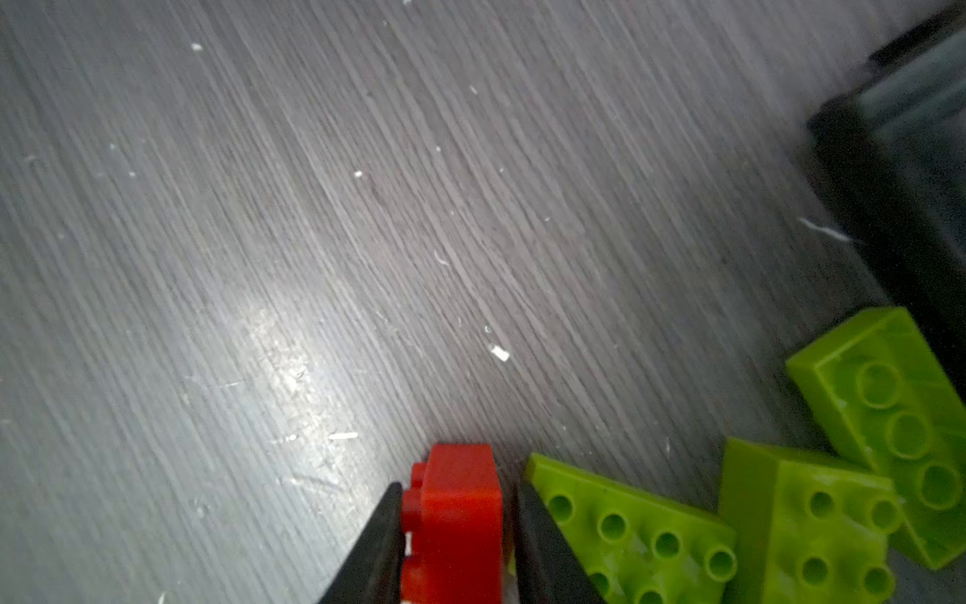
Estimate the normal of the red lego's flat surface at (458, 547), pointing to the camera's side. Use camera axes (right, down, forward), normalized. x=0.06, y=-0.13, z=-0.99
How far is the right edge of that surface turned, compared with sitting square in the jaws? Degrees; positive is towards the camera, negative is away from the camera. 1
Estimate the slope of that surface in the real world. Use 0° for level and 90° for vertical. 5 degrees
